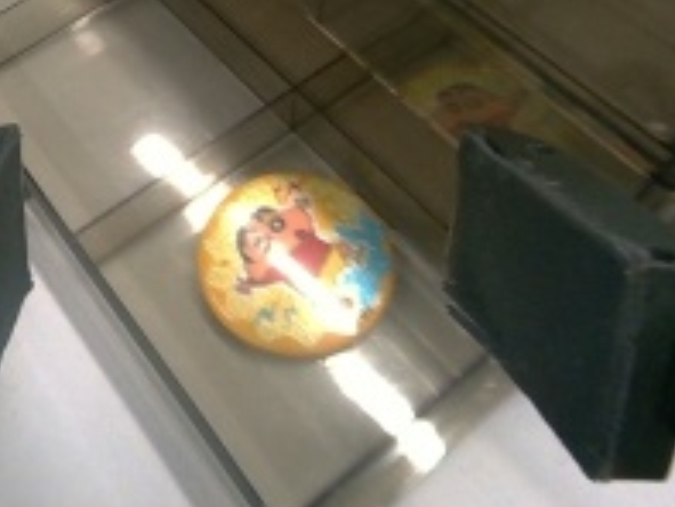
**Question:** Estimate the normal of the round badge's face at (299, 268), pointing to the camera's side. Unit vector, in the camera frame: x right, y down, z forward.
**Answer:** [0.12, -0.39, -0.91]

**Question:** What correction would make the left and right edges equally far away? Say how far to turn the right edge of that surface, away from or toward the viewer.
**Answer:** Turn it toward the viewer by 5°

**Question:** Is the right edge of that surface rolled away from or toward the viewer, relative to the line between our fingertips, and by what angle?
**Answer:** Toward by 4°

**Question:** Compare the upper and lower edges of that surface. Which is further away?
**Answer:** Upper

